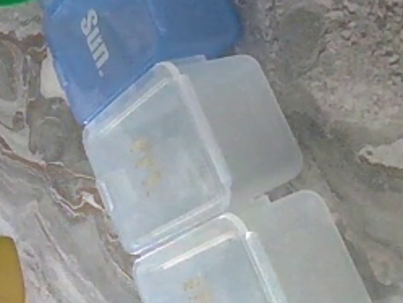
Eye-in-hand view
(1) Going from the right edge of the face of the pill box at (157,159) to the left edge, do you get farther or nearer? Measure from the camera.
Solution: farther
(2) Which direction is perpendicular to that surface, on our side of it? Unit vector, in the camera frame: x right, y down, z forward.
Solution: x=-0.70, y=0.20, z=-0.69
